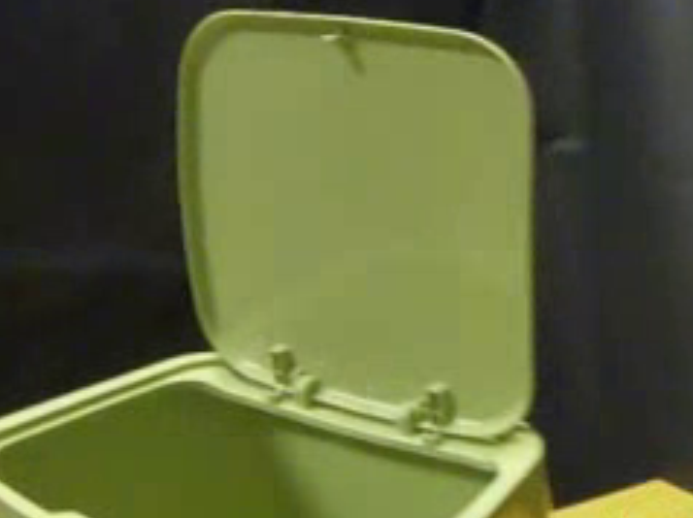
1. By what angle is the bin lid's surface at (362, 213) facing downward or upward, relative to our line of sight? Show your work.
Normal (right, down, forward): x=-0.53, y=0.28, z=-0.80
Result: downward by 16 deg
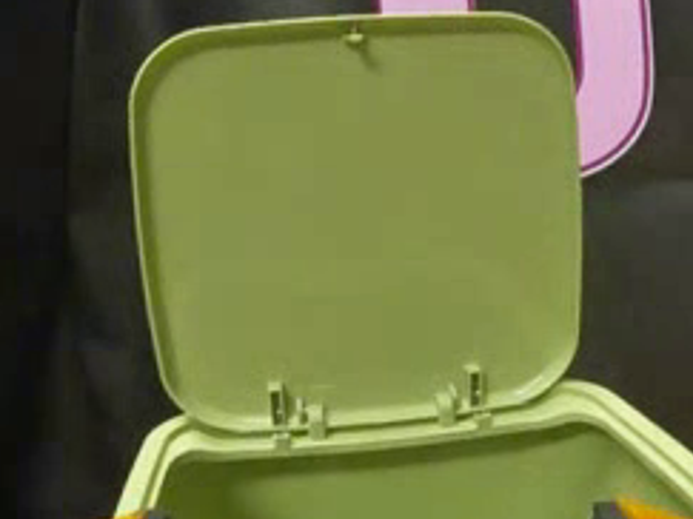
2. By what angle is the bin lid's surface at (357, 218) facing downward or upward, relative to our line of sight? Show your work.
Normal (right, down, forward): x=0.12, y=0.30, z=-0.95
Result: downward by 15 deg
